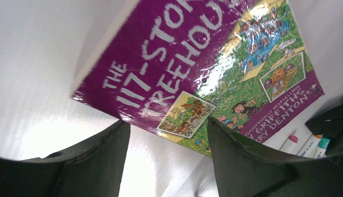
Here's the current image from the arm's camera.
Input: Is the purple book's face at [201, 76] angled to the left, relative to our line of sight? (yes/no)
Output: no
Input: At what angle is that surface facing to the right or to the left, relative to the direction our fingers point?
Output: 18 degrees right
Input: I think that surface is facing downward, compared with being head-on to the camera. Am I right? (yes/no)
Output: yes
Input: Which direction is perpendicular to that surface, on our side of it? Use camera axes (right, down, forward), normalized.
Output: [0.30, 0.48, -0.82]
